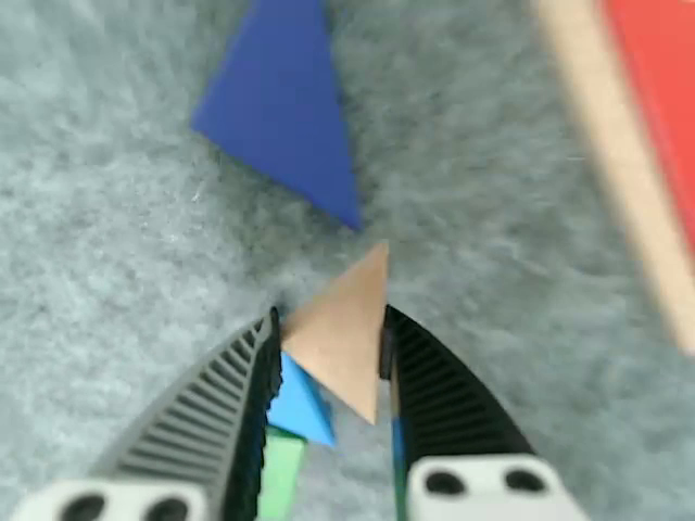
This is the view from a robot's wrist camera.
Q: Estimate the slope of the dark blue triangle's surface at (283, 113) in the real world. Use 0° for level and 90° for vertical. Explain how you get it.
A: Normal (right, down, forward): [0.04, 0.38, -0.92]
Up: [-0.01, 0.39, -0.92]
Result: 3 deg.
